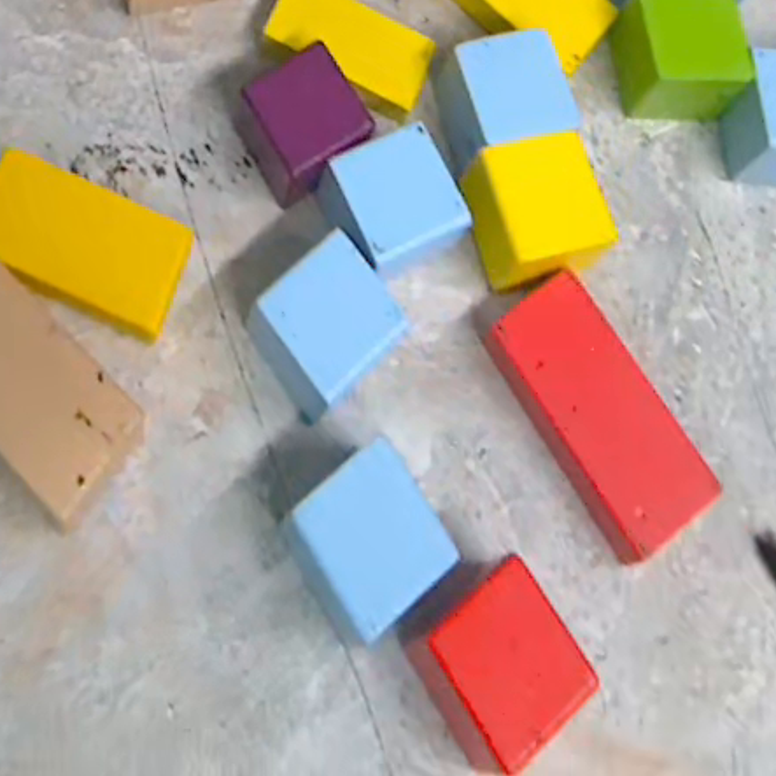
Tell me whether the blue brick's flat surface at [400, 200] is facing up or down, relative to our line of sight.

up

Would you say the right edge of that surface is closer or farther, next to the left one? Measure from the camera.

farther

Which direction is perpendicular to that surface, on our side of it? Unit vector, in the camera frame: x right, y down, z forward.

x=0.18, y=-0.18, z=-0.97

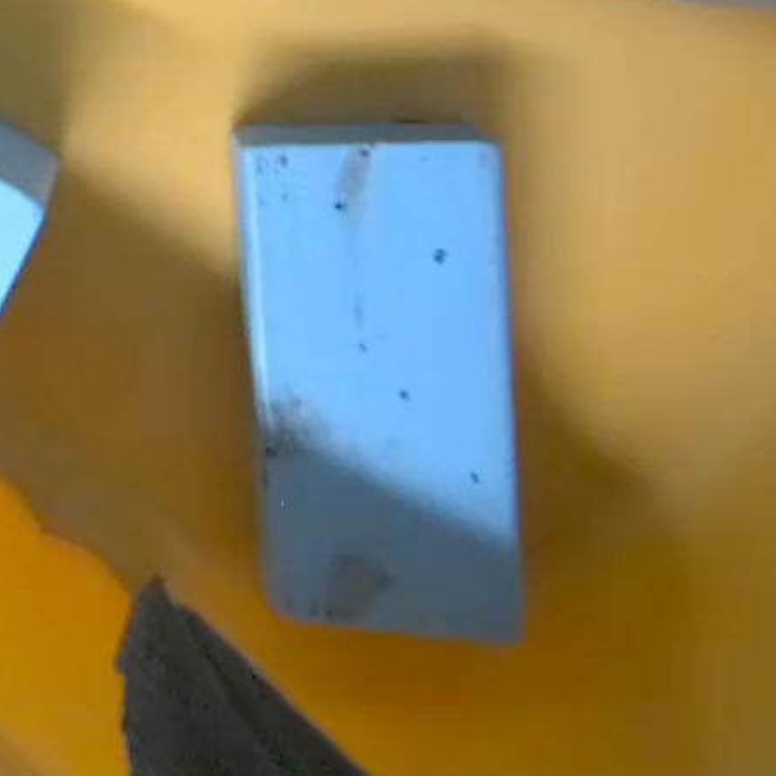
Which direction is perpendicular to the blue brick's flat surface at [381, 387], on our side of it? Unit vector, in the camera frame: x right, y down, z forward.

x=0.14, y=0.33, z=-0.93

